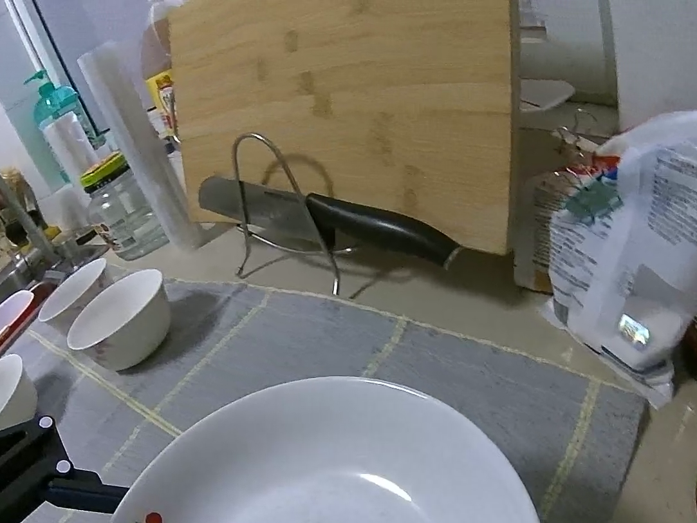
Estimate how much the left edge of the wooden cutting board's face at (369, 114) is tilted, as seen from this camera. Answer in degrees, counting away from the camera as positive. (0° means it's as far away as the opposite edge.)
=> 36
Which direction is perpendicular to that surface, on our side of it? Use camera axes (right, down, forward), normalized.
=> [-0.62, 0.24, -0.75]
